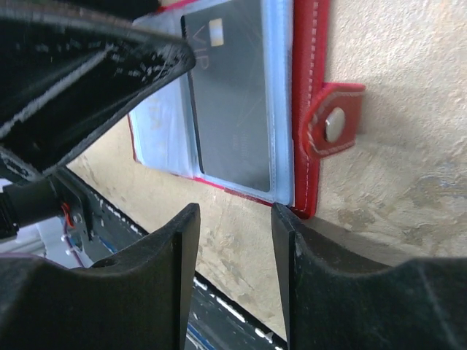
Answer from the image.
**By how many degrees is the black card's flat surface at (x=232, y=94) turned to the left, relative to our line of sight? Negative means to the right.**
45

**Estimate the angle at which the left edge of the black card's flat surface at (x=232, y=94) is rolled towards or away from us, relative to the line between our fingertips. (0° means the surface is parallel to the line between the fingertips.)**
44° away from us.

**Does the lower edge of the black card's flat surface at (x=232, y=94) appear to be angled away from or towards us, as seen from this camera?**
Away from us.

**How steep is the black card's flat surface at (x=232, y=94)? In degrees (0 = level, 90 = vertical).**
2°.

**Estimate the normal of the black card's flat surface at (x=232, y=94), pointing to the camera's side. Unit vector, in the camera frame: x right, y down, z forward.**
[-0.70, 0.29, -0.65]

